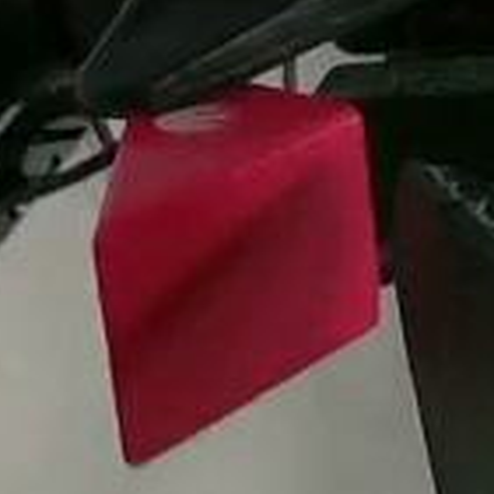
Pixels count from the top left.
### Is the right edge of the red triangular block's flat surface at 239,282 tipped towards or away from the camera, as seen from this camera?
away

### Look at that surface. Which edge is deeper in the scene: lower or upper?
lower

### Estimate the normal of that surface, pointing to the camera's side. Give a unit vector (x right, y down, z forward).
(0.66, 0.23, -0.72)

